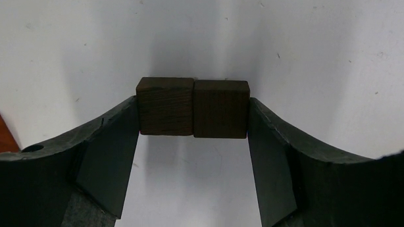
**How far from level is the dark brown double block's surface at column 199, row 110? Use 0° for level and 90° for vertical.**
4°

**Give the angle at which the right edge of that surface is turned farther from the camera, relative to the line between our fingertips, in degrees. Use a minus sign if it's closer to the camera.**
0

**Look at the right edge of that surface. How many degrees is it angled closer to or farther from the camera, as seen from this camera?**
closer by 1°

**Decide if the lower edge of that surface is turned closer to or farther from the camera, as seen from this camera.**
farther

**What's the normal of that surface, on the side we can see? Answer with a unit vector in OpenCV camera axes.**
(-0.01, 0.46, -0.89)

